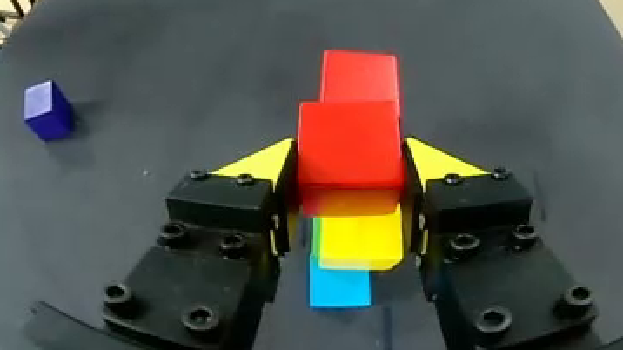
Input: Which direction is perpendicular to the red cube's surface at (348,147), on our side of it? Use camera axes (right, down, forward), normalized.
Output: x=-0.10, y=-0.40, z=-0.91
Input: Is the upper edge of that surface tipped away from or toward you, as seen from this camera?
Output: Away.
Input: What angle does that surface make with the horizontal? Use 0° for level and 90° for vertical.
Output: 5 degrees.
